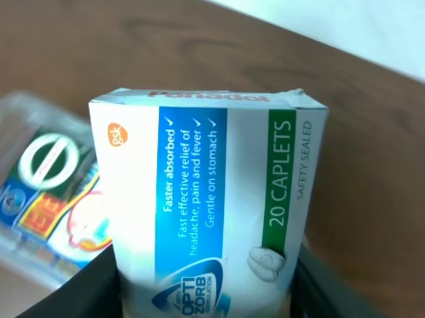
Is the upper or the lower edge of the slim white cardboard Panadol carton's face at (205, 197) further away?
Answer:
Lower
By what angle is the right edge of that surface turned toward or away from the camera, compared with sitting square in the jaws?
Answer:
0 deg
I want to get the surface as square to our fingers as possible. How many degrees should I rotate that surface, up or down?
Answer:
Turn it down by 14 deg
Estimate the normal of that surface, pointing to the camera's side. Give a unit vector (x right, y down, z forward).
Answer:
x=0.01, y=0.23, z=-0.97
